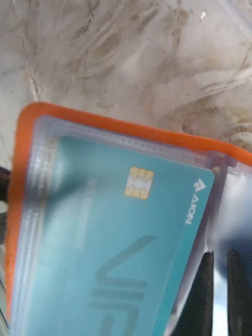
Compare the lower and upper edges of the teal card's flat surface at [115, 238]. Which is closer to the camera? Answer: The upper edge
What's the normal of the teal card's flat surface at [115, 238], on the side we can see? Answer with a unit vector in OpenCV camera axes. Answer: (-0.18, 0.33, -0.93)
